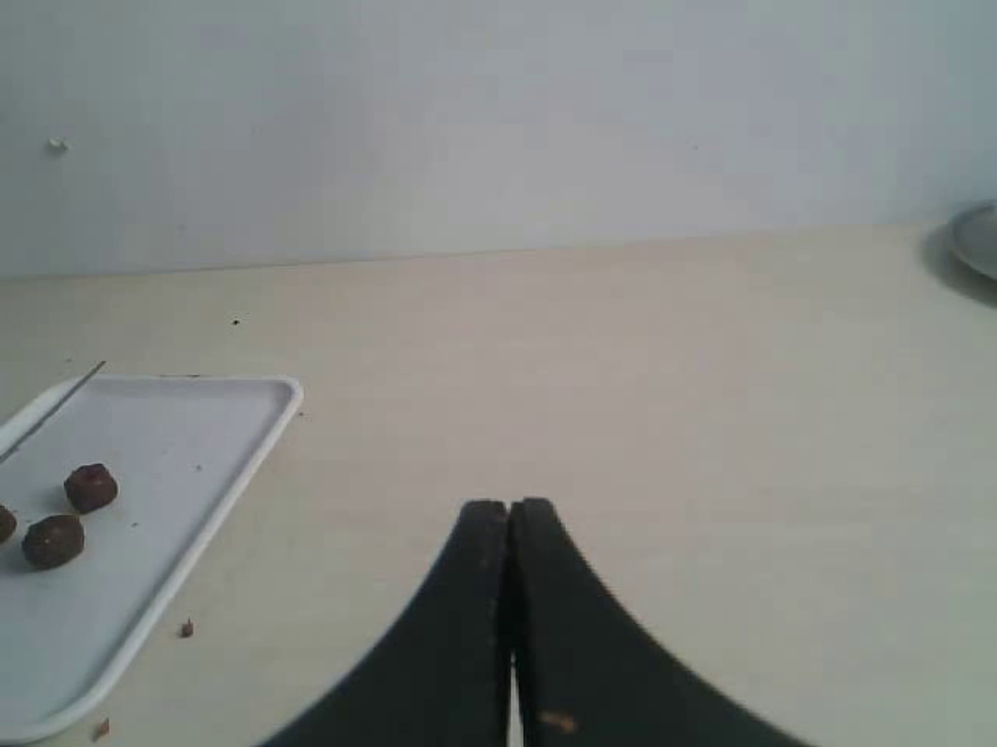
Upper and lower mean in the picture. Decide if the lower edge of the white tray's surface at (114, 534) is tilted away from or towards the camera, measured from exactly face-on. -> Towards the camera
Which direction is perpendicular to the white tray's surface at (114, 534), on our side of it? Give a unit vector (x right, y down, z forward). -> (-0.06, -0.84, -0.54)
